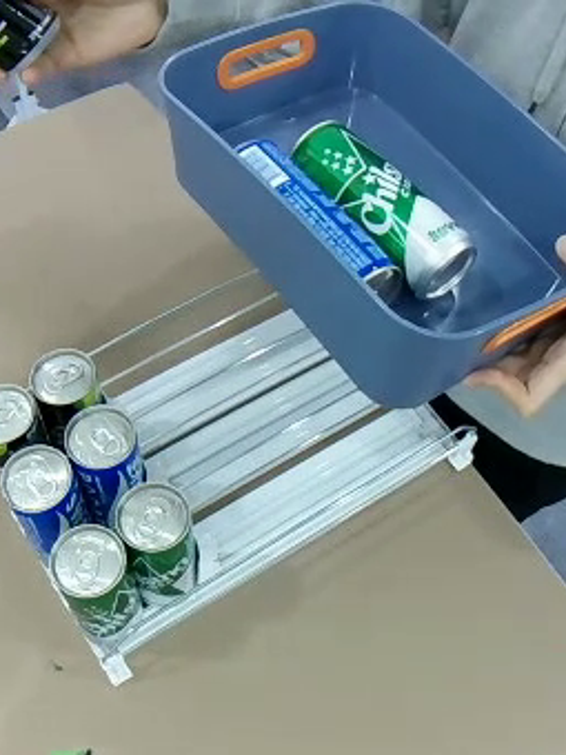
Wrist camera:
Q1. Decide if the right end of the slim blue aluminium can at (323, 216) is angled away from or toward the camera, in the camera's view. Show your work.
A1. Ends: right (400, 293); left (245, 141)
Axis, left to right (right, down, forward): (0.62, 0.71, -0.33)
Result: Toward the camera.

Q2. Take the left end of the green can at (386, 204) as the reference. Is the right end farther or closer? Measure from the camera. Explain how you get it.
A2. Ends: right (462, 279); left (306, 132)
Axis, left to right (right, down, forward): (0.62, 0.71, -0.34)
Result: Closer.

